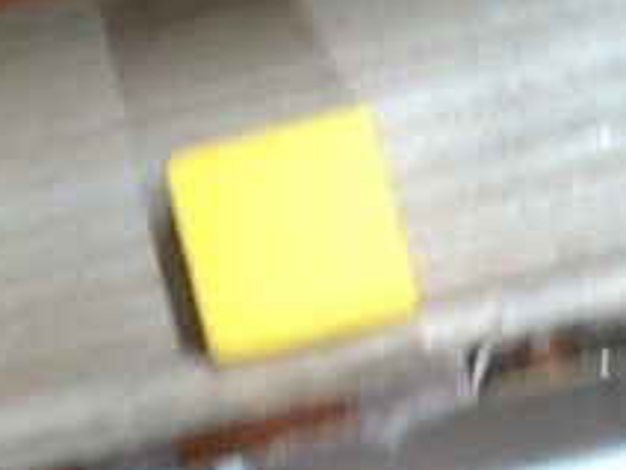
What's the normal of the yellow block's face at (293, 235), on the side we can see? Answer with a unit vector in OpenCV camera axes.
(-0.04, 0.00, -1.00)
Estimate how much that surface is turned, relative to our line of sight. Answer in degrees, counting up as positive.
0
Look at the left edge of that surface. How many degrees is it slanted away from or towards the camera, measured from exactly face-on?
3 deg away
